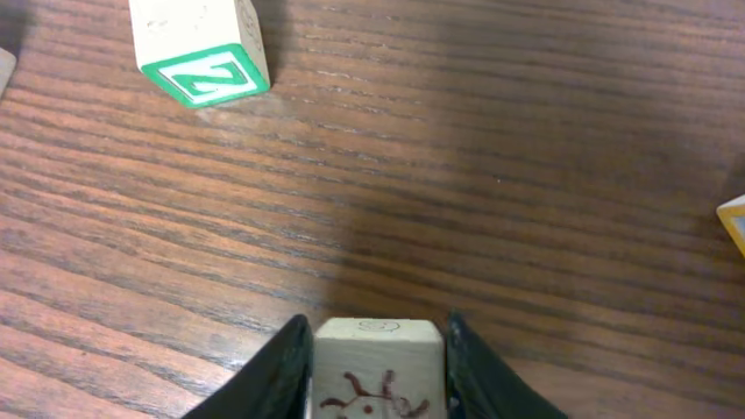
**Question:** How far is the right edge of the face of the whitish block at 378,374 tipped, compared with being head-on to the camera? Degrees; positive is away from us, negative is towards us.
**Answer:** 0

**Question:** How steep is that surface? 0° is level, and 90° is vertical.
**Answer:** 2°

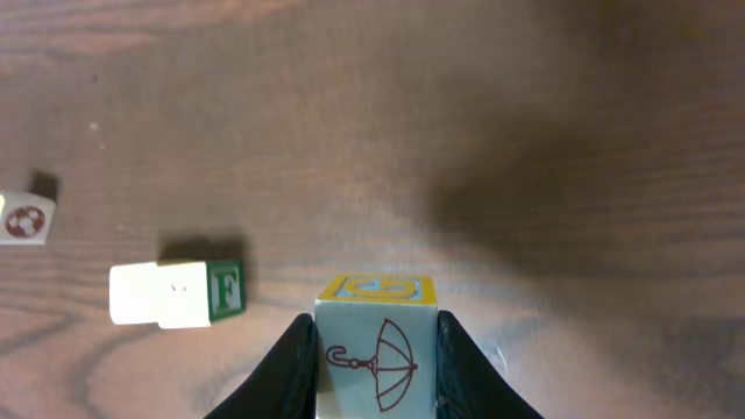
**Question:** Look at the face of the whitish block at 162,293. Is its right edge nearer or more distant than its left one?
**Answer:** nearer

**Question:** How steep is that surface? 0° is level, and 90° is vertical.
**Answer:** 0°

